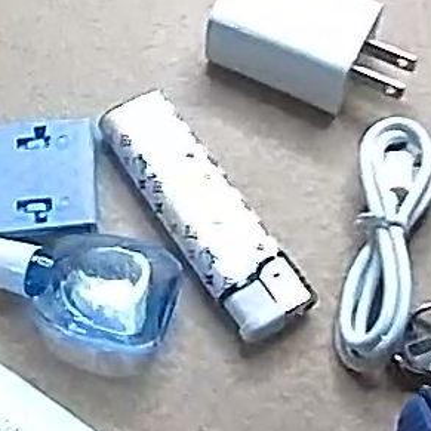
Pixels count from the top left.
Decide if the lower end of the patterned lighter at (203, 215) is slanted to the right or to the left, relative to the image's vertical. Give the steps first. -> Ends: lower (286, 330); upper (121, 100)
Result: right
